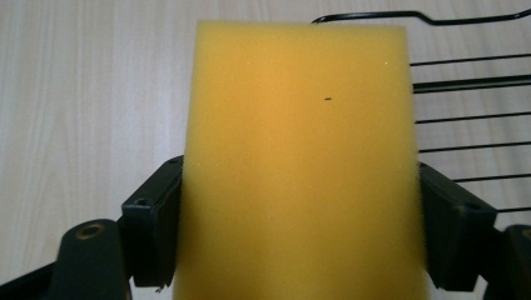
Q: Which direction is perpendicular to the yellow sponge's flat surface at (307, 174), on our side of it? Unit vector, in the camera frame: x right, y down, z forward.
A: [0.00, -0.17, -0.99]
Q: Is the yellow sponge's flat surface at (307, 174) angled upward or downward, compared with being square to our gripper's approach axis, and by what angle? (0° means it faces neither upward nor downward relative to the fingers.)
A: 28 degrees up
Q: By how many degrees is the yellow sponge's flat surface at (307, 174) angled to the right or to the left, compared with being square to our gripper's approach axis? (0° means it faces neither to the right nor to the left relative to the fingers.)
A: 0 degrees
